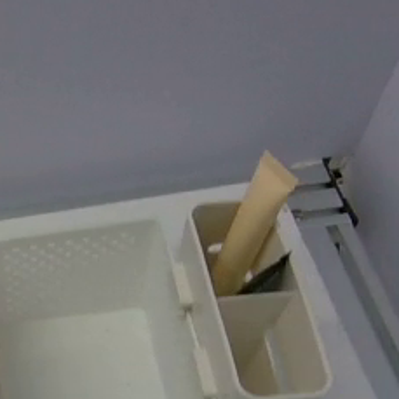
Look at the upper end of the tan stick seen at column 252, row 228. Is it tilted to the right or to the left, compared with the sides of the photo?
Right
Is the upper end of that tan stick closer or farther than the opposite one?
Closer
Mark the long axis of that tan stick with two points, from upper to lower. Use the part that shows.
column 284, row 155 and column 221, row 296
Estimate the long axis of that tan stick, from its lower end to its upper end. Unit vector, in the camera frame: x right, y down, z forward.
(0.25, -0.85, -0.46)
